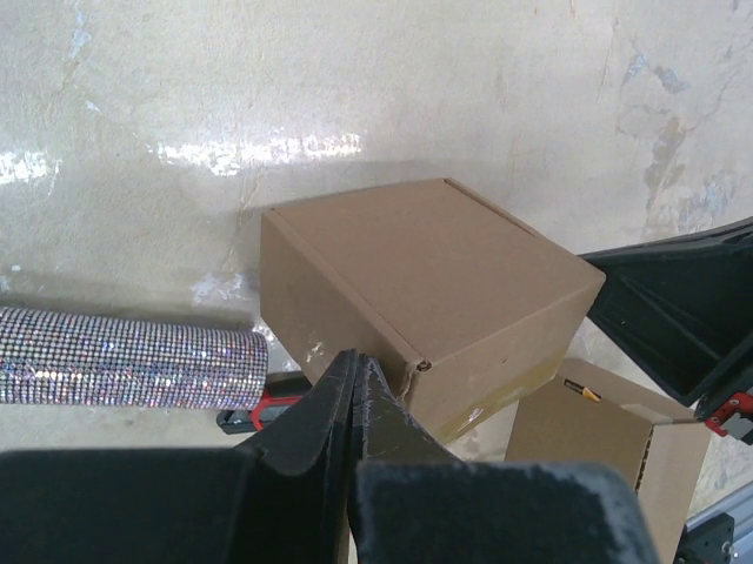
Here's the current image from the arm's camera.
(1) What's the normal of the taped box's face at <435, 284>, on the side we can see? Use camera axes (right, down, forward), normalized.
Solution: [0.13, -0.81, -0.57]
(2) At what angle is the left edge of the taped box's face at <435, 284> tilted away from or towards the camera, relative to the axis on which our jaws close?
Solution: towards by 7 deg
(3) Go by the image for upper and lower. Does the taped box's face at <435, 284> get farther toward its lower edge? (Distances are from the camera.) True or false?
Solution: false
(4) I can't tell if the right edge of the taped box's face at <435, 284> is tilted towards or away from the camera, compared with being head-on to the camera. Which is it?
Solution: away
